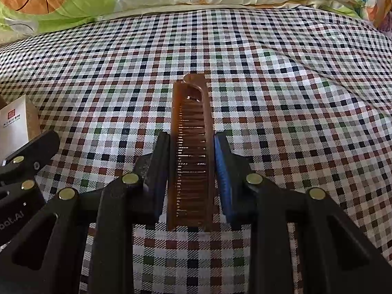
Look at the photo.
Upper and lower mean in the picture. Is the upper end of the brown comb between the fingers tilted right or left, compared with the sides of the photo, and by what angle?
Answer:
Left by 1°
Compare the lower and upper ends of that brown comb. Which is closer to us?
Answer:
The lower end
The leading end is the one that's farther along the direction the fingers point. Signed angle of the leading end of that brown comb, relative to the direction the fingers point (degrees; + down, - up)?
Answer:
-40
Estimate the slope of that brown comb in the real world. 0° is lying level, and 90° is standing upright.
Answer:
9°
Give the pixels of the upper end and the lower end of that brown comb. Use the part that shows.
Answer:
(191, 73) and (193, 231)
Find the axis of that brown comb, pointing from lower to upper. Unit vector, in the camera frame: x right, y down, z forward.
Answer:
(-0.02, -0.95, 0.32)
